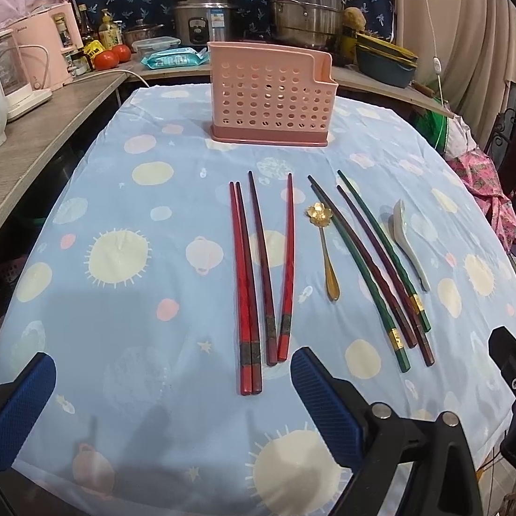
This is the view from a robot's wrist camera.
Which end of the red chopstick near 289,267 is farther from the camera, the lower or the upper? Upper.
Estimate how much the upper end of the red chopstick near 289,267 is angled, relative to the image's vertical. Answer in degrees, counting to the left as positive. -3
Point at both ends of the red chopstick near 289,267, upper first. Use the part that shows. 289,173 and 281,361
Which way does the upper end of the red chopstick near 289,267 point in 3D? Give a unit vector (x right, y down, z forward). [0.10, -0.75, 0.65]
